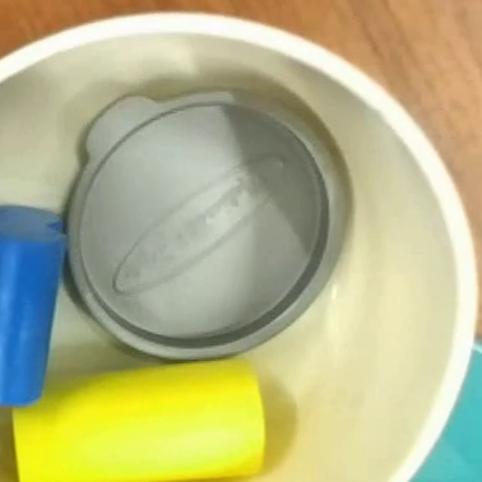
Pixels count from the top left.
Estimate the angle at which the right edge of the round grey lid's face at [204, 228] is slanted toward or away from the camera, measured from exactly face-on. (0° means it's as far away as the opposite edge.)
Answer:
10° away from the camera
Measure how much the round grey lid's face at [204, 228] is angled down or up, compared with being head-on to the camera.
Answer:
13° down
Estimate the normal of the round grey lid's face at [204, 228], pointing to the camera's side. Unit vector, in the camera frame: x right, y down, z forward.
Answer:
[0.20, 0.23, -0.95]
